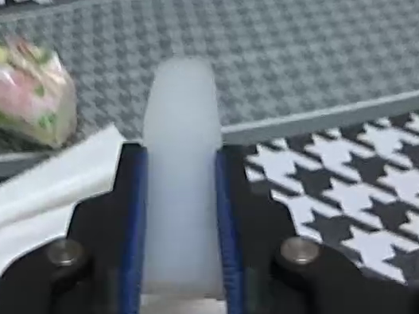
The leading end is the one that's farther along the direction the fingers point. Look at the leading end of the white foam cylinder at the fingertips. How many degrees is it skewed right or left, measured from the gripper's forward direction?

left by 1 degree

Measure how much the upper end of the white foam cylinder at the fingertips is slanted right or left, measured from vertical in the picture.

left by 2 degrees

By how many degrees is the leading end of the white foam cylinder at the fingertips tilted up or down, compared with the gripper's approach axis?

up by 19 degrees

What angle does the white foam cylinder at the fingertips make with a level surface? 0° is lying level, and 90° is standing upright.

6 degrees

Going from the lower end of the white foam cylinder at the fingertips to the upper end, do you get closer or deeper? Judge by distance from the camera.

deeper

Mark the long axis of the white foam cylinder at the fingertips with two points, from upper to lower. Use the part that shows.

(180, 59) and (187, 299)

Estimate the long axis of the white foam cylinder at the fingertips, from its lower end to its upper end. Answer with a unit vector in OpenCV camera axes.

(-0.06, -0.75, 0.66)

